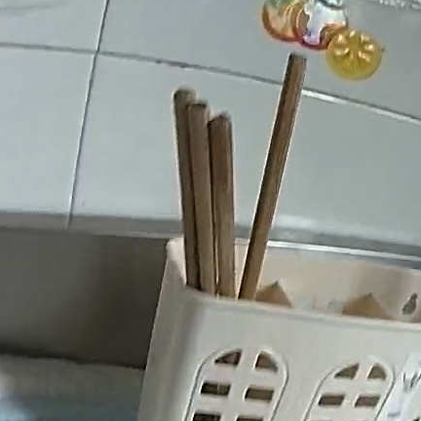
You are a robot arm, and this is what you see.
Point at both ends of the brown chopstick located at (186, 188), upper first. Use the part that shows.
(178, 88) and (193, 288)

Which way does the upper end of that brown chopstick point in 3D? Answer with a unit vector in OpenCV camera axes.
(-0.03, -0.74, -0.67)

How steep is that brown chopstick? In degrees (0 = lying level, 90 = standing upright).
64 degrees.

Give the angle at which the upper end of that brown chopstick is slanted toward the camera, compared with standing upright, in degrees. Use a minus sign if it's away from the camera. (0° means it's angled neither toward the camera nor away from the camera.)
23

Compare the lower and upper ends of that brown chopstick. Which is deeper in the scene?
Lower.

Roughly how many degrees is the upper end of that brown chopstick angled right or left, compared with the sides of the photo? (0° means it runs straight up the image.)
Left by 4 degrees.

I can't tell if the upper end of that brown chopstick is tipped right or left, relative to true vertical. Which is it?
Left.

